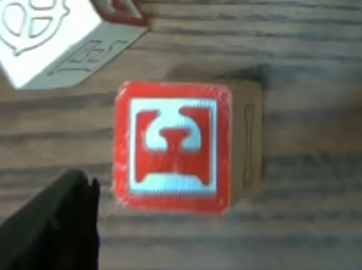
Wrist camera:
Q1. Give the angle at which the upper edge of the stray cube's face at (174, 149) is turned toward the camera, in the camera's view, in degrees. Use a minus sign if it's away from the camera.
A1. 9

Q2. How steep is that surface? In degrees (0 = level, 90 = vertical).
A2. 0°.

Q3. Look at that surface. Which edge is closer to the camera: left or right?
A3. Right.

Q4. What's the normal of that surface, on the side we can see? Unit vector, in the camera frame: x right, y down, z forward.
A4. (-0.38, 0.12, -0.92)

